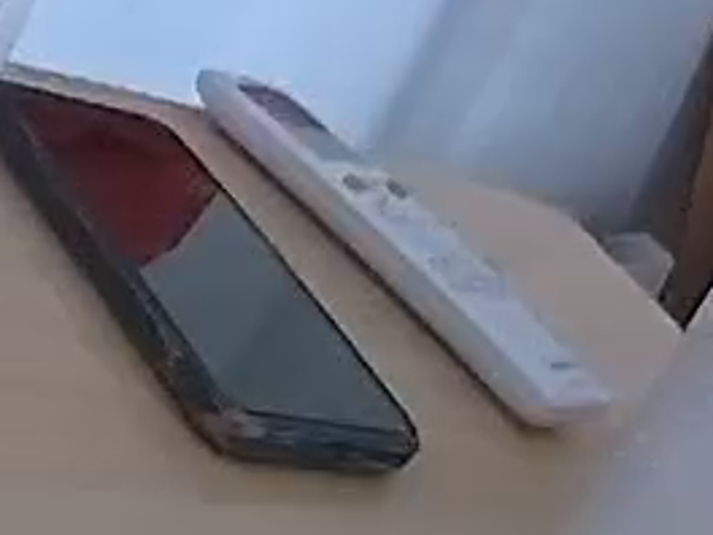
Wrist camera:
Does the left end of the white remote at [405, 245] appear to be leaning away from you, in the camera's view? Yes.
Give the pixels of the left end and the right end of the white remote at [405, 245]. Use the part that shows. [208, 70] and [592, 427]
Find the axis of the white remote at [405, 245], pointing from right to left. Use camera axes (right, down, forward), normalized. (-0.67, -0.60, 0.44)
